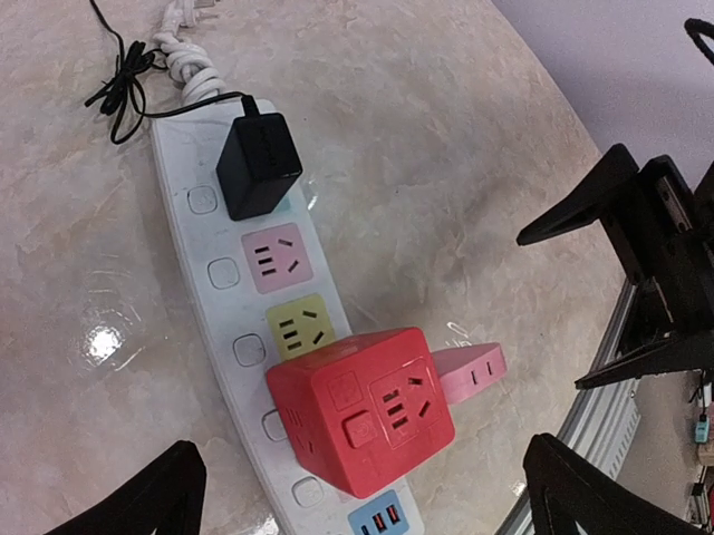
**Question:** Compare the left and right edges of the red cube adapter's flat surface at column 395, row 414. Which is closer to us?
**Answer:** left

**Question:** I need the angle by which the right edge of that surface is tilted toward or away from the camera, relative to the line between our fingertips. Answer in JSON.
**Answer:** {"direction": "away", "degrees": 29}

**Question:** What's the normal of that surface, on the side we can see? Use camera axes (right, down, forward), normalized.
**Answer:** [0.48, -0.24, -0.85]

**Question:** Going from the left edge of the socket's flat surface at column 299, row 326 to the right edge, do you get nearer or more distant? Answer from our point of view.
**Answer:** more distant

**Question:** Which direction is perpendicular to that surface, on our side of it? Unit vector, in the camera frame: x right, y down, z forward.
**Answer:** [0.46, -0.22, -0.86]

